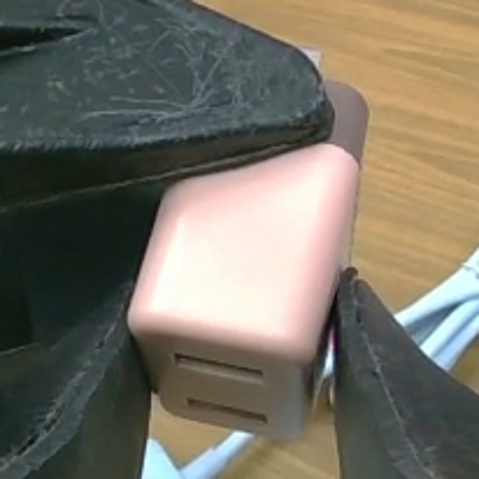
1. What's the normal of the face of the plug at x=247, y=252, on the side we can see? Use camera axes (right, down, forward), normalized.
[-0.07, -0.38, -0.92]
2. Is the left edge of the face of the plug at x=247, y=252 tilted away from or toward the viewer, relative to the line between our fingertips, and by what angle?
1° away
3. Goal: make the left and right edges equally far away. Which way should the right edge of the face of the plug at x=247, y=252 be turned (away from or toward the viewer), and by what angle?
Turn it 4° away from the viewer
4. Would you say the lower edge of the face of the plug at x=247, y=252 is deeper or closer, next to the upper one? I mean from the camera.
Closer
